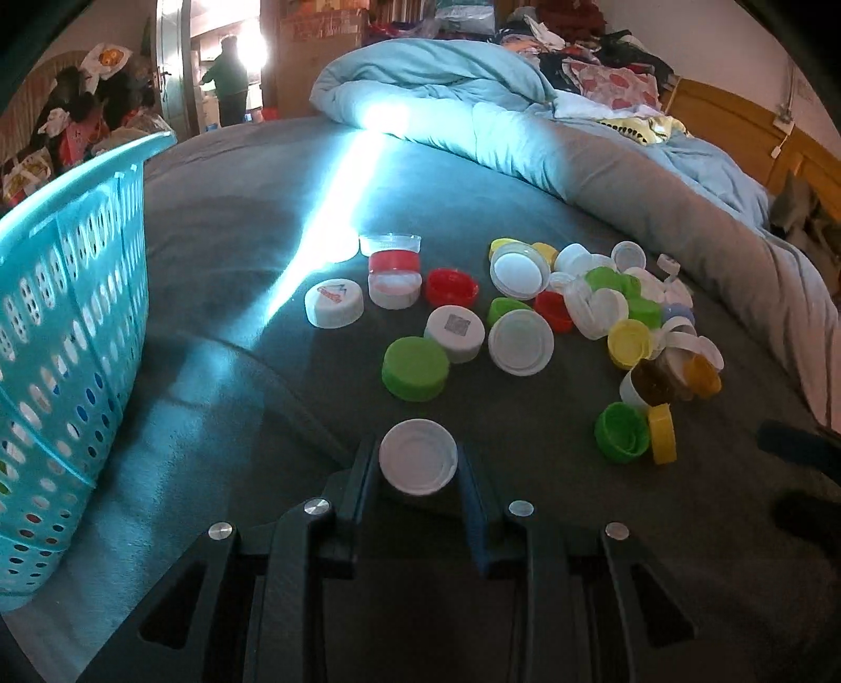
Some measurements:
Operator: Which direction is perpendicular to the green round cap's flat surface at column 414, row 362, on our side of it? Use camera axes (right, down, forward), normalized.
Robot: (0.11, -0.67, -0.74)
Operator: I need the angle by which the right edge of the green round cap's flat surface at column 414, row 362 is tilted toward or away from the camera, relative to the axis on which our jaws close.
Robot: away by 5 deg
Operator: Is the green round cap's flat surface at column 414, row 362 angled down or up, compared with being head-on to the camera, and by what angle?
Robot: up by 38 deg
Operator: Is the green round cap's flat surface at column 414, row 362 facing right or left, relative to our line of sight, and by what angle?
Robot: right by 7 deg
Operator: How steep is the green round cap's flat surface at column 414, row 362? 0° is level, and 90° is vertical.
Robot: 2 deg
